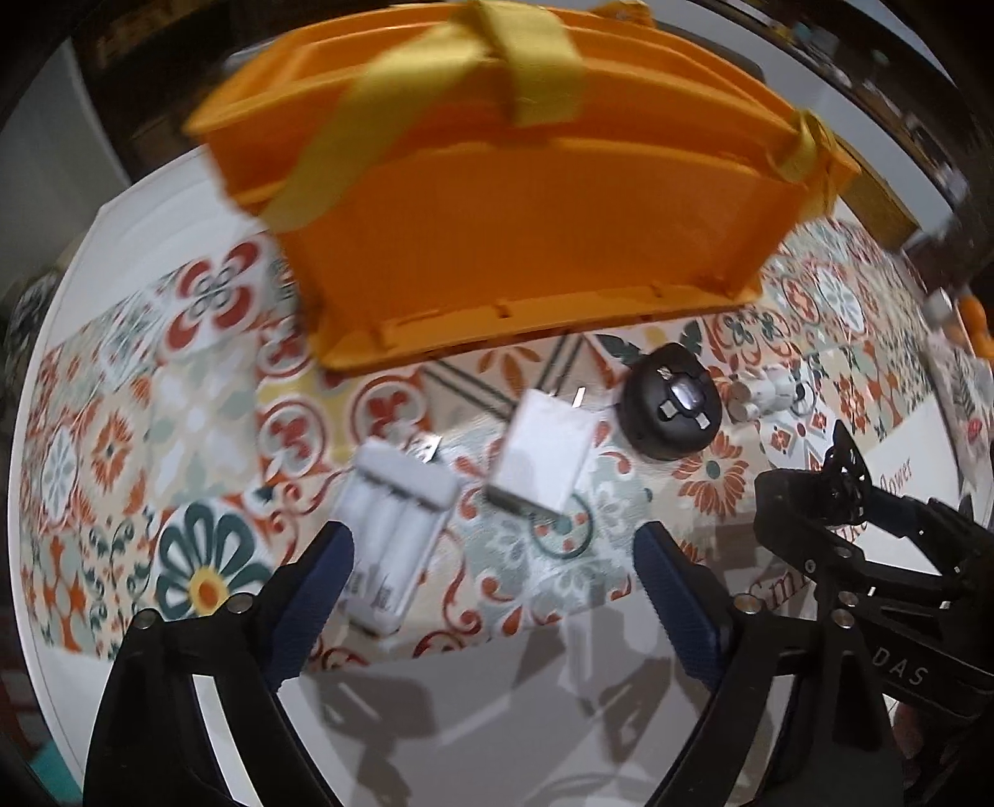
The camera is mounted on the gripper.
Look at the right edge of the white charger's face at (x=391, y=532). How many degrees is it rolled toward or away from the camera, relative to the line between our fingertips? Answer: Away from the camera by 2°.
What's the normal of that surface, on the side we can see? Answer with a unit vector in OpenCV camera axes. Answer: (0.06, -0.40, -0.92)
